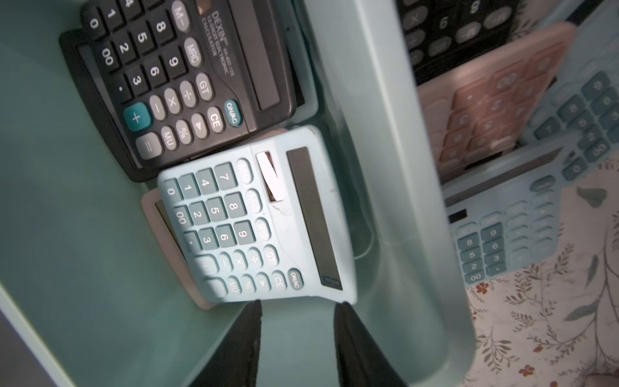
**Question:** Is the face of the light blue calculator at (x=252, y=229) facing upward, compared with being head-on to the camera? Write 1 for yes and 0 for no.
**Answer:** 0

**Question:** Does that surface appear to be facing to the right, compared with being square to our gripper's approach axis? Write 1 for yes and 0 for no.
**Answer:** 0

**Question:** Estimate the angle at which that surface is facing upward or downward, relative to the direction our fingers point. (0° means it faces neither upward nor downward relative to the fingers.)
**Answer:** 8° up

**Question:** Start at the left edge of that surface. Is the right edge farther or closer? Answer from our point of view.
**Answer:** closer

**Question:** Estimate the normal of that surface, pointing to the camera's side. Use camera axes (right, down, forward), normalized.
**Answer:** (-0.21, 0.31, -0.93)

